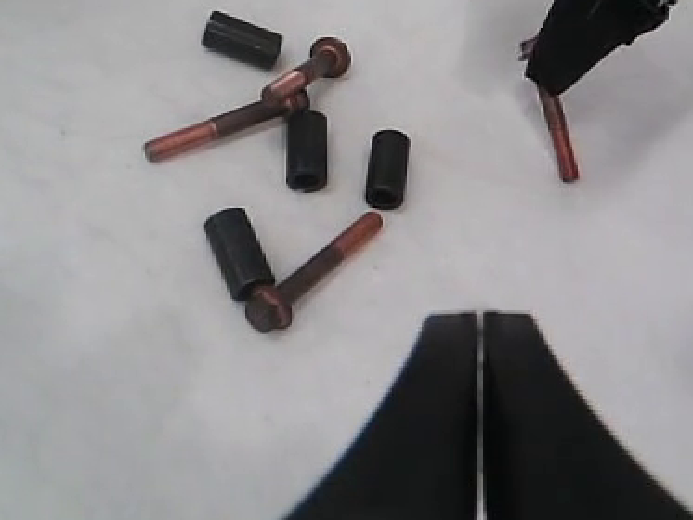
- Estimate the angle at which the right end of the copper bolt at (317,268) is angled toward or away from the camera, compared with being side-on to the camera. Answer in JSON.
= {"direction": "away", "degrees": 37}
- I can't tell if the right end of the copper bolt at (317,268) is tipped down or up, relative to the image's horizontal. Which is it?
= Up.
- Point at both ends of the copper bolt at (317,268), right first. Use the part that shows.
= (381,216) and (251,323)
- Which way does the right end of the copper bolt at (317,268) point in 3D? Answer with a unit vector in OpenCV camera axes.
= (0.60, -0.51, 0.61)
